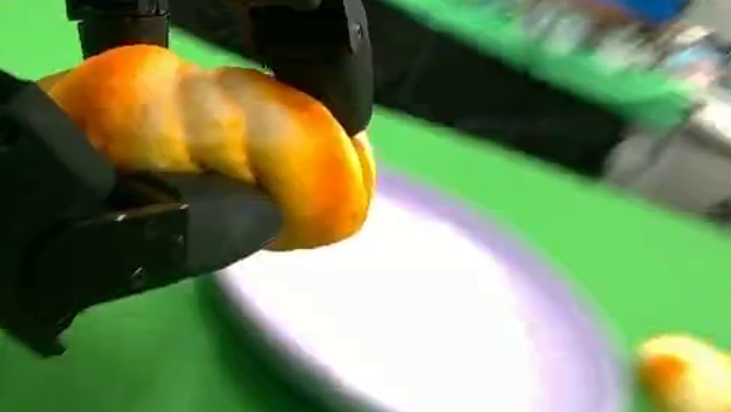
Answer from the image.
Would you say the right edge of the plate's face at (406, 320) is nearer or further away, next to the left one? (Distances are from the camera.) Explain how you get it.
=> Normal (right, down, forward): (0.35, -0.84, -0.42)
Result: Further away
